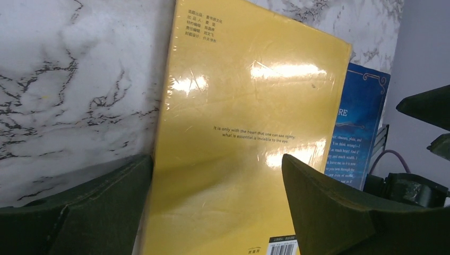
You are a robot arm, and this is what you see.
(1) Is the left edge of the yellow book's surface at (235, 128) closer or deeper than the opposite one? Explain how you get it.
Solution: Normal (right, down, forward): x=0.40, y=0.15, z=-0.90
Result: closer
